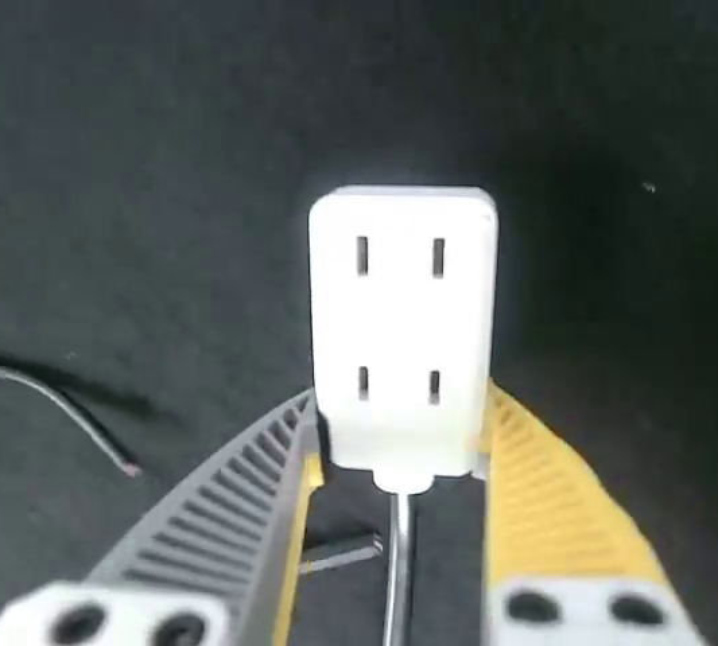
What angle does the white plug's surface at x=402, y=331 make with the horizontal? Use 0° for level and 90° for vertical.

7 degrees

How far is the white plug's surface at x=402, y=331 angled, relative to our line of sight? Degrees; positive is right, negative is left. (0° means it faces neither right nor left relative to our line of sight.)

-8

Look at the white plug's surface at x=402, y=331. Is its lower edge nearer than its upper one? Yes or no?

no

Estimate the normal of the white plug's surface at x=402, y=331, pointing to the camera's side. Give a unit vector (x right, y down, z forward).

[-0.20, 0.29, -0.94]

